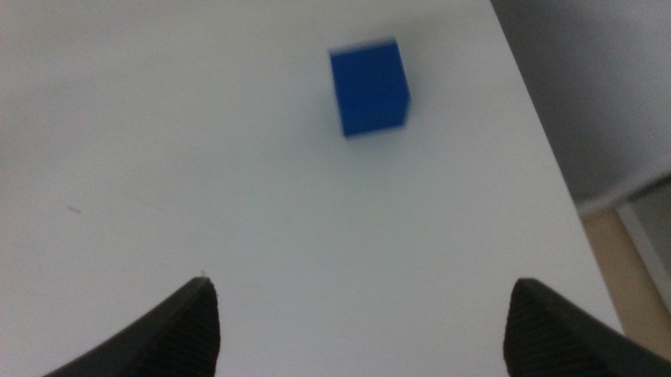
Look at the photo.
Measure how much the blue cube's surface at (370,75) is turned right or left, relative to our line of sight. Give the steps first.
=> Normal (right, down, forward): (-0.07, -0.29, -0.95)
Result: 0 degrees
